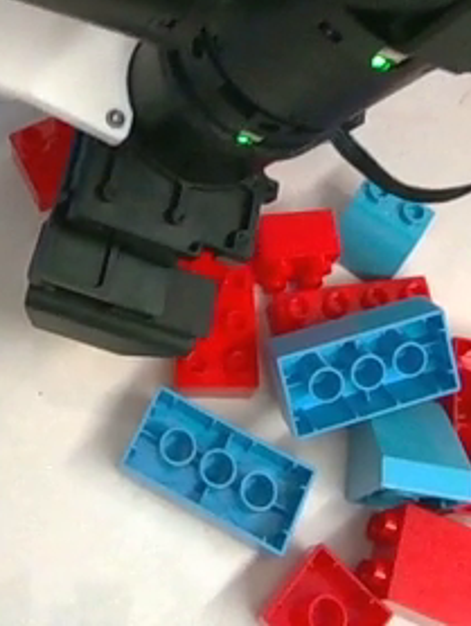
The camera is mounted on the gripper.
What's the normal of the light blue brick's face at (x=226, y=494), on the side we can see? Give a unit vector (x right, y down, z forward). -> (0.13, -0.27, -0.95)
